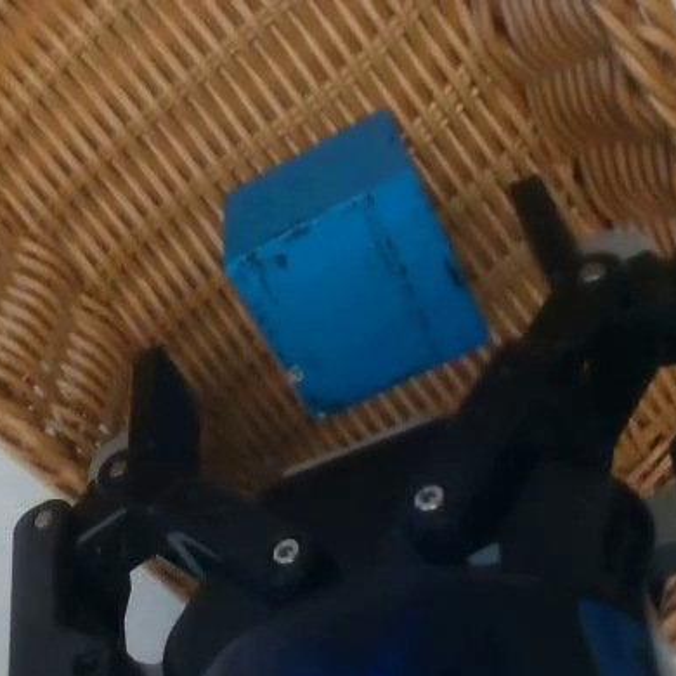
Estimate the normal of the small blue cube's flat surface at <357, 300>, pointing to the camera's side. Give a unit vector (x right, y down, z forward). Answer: (0.03, 0.46, -0.89)
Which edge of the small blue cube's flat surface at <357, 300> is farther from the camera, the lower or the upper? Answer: Lower
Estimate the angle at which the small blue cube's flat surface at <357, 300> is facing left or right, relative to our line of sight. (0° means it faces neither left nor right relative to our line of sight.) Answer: 3° right
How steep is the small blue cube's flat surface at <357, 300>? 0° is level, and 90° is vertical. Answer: 1°
